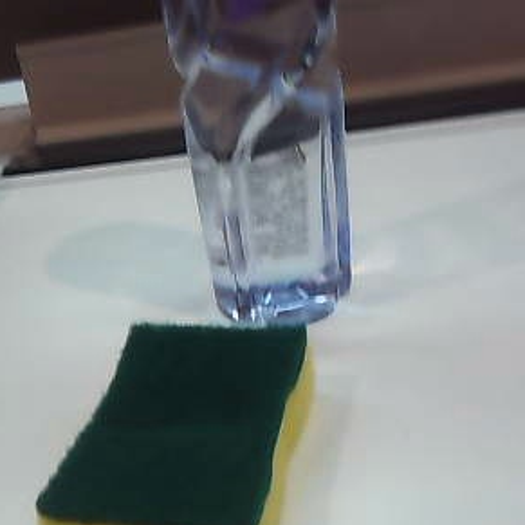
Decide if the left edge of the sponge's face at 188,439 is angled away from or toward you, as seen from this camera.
Away.
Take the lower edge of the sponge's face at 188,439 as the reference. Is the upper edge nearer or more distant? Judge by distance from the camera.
More distant.
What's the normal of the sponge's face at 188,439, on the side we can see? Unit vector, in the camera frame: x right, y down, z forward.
(-0.12, -0.87, -0.48)
